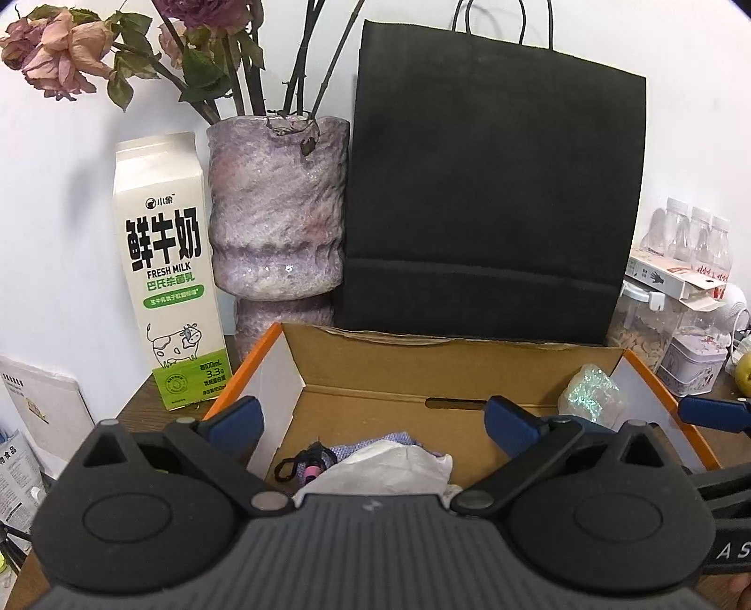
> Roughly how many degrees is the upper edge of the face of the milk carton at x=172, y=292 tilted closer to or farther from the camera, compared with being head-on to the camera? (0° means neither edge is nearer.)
18° closer
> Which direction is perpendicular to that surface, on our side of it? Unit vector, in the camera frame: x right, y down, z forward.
[0.56, 0.35, -0.75]
